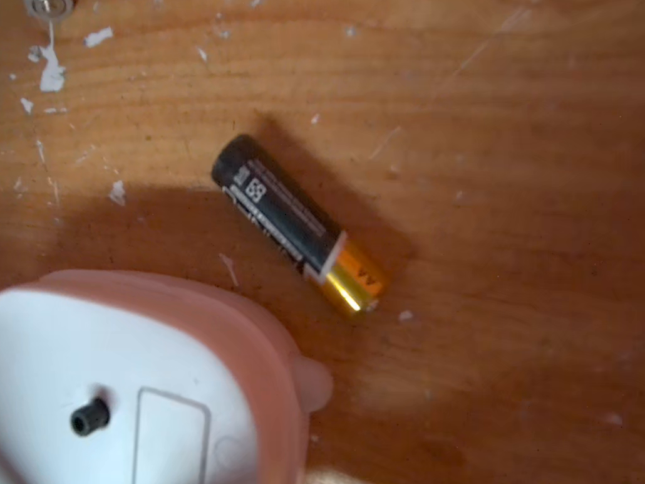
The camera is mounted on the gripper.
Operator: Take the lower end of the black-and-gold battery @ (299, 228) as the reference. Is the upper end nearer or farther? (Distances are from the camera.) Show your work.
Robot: Ends: upper (222, 150); lower (377, 305)
Axis, lower to upper (right, down, forward): (-0.72, -0.68, 0.13)
Result: farther
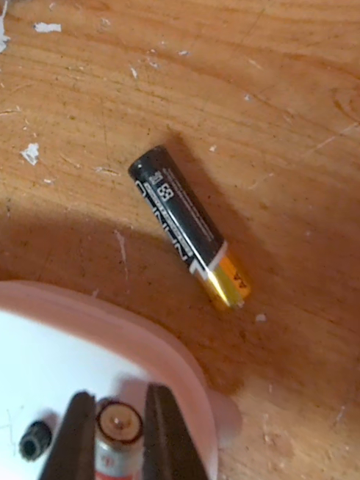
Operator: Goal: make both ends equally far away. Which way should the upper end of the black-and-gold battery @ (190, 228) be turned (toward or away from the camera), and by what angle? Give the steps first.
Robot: Ends: upper (142, 155); lower (240, 306)
Axis, lower to upper (right, down, forward): (-0.56, -0.82, 0.04)
Result: turn it 3° toward the camera
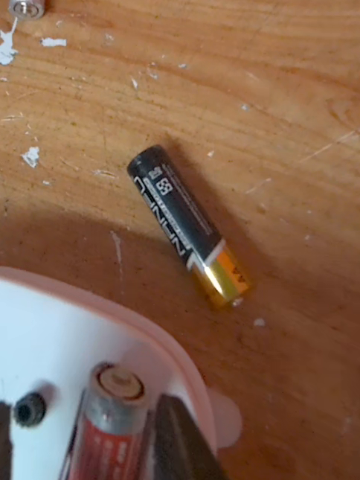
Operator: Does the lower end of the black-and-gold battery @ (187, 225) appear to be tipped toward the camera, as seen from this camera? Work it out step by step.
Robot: Ends: lower (236, 303); upper (141, 152)
Axis, upper to lower (right, down, forward): (0.54, 0.83, -0.15)
Result: yes
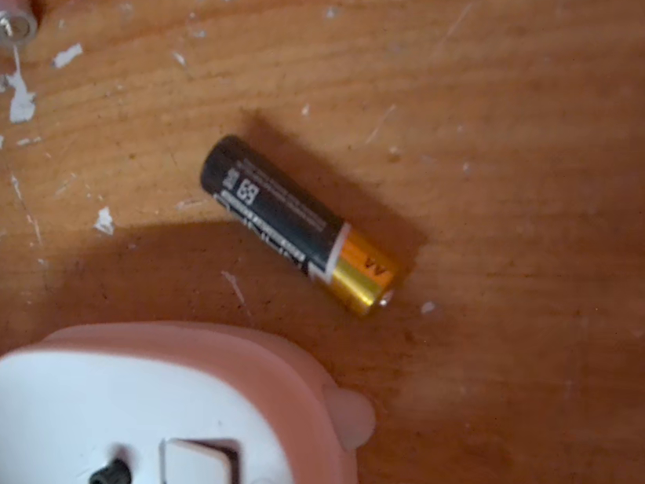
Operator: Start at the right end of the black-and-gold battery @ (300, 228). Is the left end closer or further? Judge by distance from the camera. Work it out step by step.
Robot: Ends: left (207, 156); right (390, 298)
Axis, right to left (right, down, forward): (-0.79, -0.57, 0.24)
Result: further
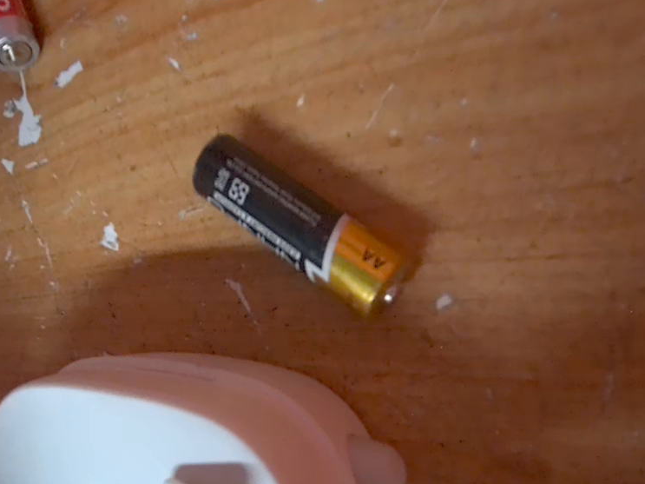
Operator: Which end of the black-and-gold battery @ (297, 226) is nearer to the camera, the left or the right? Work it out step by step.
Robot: Ends: right (394, 297); left (199, 155)
Axis, left to right (right, down, forward): (0.77, 0.52, -0.36)
Result: right
